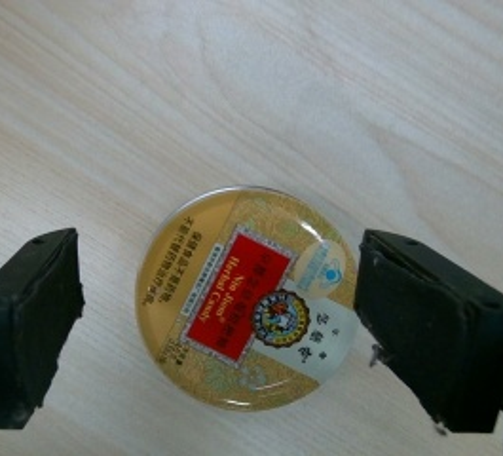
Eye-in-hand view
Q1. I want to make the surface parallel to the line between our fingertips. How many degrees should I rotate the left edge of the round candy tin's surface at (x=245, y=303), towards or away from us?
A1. Turn it towards us by 1 degree

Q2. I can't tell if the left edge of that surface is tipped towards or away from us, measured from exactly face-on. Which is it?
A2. Towards us

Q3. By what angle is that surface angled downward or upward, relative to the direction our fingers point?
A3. Upward by 16 degrees

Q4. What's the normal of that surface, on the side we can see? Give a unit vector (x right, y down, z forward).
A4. (0.16, 0.03, -0.99)

